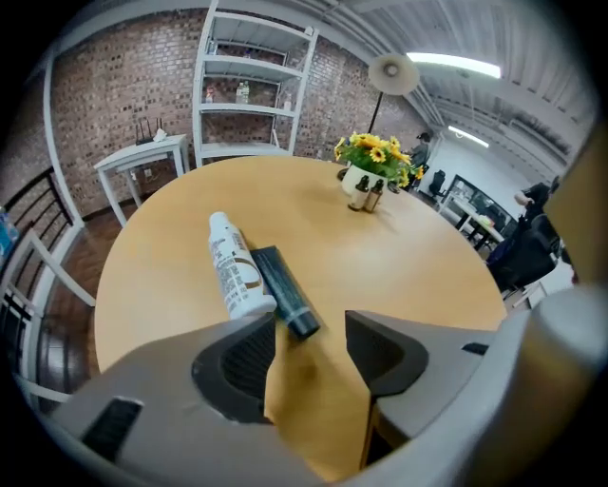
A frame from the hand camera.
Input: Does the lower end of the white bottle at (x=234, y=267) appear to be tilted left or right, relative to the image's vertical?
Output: Right
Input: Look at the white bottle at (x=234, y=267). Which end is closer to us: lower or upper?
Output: The lower end
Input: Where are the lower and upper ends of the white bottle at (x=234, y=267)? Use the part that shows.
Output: (x=257, y=320) and (x=217, y=212)
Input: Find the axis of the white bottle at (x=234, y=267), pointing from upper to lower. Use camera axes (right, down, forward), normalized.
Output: x=0.55, y=0.64, z=-0.53
